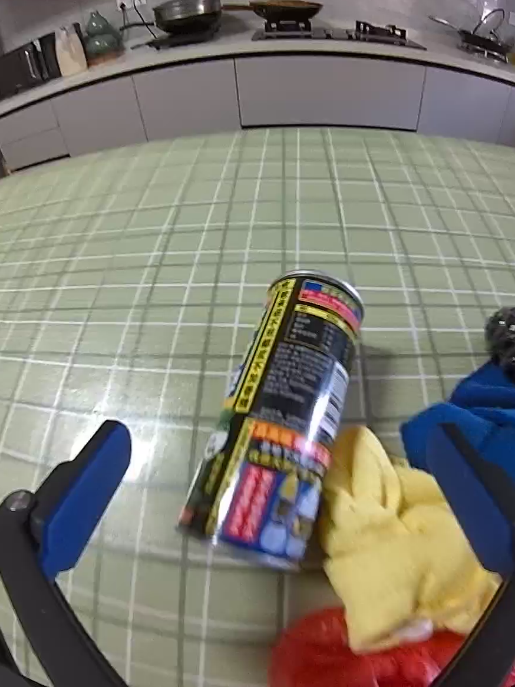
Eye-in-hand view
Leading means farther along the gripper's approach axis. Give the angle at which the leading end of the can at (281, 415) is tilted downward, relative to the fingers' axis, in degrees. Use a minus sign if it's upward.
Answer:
-39
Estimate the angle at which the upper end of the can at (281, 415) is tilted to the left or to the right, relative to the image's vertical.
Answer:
right by 18°
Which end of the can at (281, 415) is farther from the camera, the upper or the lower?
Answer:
upper
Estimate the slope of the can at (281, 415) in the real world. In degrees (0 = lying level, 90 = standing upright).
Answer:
0°
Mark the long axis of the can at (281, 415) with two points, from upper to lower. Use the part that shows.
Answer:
(325, 274) and (234, 554)
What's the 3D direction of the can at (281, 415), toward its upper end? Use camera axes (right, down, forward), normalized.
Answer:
(0.32, -0.81, 0.50)
